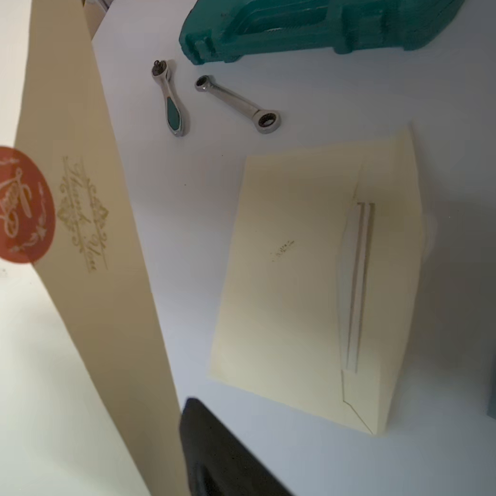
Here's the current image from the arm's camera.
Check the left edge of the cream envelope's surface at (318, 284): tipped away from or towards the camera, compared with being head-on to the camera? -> Away from the camera
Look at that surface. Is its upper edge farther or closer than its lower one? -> Farther
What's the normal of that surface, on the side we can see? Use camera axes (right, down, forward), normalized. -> [-0.27, -0.38, -0.89]
